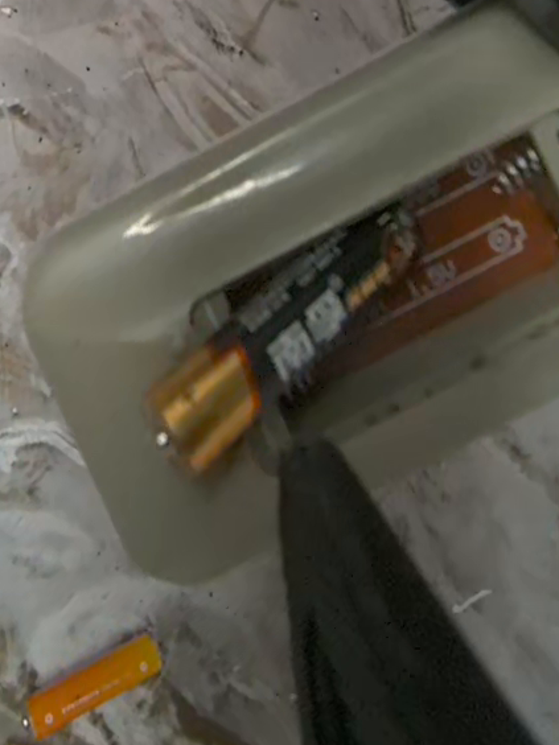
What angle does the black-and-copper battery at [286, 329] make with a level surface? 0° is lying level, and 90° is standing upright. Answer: 18 degrees
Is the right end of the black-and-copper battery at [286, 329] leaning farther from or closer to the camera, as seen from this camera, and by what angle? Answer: farther from the camera by 2 degrees
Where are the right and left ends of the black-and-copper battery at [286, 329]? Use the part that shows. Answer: [407, 213] and [161, 449]
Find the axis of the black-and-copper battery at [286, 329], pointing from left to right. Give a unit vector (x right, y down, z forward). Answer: x=0.76, y=-0.65, z=0.01
